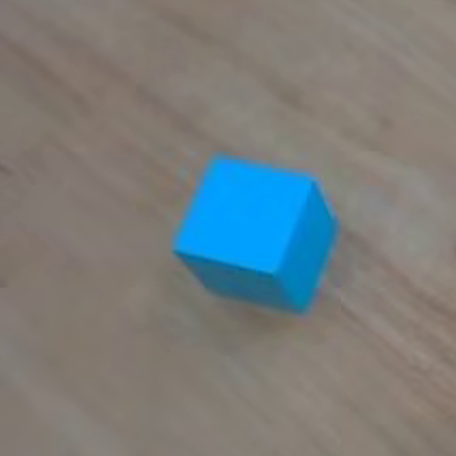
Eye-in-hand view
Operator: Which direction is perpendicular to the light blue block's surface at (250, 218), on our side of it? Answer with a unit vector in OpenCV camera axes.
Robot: [-0.31, -0.43, -0.85]
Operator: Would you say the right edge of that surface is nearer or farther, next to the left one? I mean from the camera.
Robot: Nearer.
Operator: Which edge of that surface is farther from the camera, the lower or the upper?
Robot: The upper edge.
